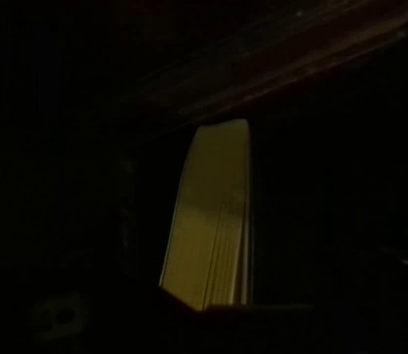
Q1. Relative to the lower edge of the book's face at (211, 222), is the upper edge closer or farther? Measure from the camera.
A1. Farther.

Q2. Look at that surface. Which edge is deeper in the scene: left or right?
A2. The left edge.

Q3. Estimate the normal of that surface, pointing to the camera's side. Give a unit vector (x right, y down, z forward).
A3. [-0.20, -0.27, -0.94]

